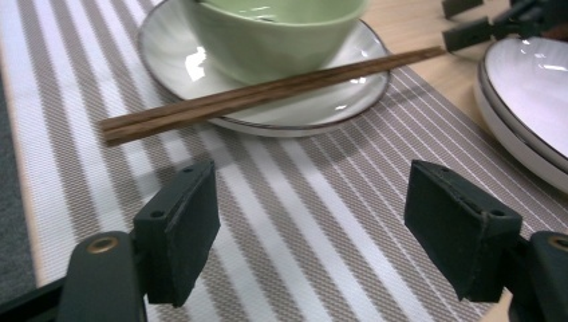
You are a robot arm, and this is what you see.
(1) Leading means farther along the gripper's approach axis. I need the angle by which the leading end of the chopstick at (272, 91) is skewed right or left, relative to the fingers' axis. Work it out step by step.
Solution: Ends: right (445, 48); left (102, 134)
Axis, left to right (right, down, forward): (0.85, -0.32, 0.42)
Fingers: (0.00, -0.30, 0.95)
Result: 60° right.
